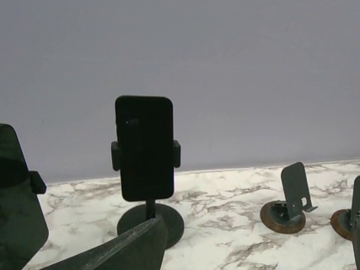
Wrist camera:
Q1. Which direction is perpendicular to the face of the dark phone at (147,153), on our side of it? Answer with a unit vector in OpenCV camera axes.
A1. [0.11, 0.28, -0.95]

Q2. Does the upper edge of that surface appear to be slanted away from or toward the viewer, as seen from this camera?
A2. Toward.

